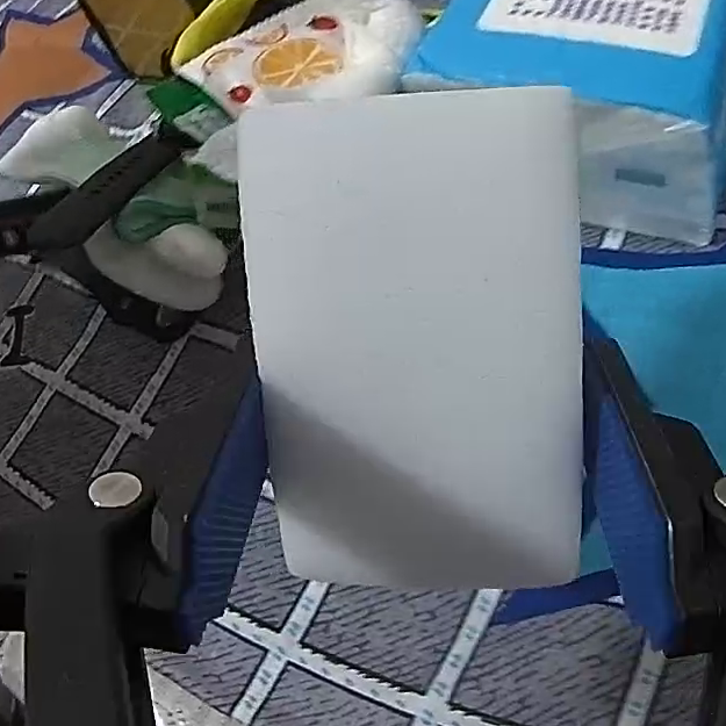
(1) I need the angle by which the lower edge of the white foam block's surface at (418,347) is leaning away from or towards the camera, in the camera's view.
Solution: 11° away from the camera
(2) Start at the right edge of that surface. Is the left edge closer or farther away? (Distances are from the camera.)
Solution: farther away
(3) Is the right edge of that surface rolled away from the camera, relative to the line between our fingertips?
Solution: no
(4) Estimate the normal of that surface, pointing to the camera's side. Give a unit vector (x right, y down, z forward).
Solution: x=-0.24, y=0.21, z=-0.95
